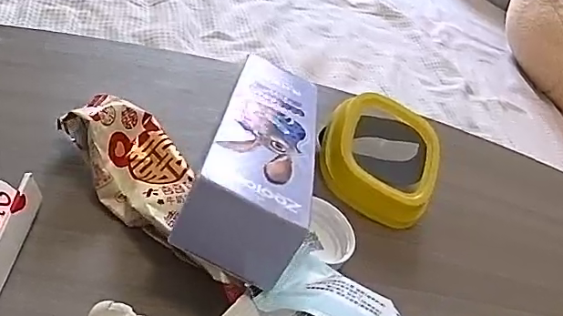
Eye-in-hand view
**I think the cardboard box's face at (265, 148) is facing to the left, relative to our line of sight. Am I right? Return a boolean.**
false

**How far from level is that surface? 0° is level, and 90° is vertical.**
10 degrees

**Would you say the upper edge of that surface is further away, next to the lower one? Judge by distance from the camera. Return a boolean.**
true

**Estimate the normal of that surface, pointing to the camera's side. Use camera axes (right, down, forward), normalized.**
[0.46, -0.76, -0.46]

